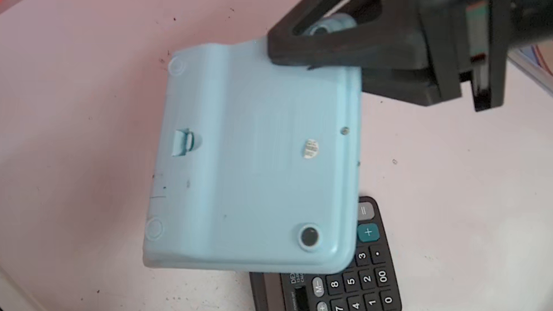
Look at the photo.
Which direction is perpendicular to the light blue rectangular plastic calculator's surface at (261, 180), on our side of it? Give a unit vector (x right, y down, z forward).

(-0.34, -0.37, -0.87)

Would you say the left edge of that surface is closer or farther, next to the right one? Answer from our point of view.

Farther

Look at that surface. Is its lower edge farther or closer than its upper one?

Closer

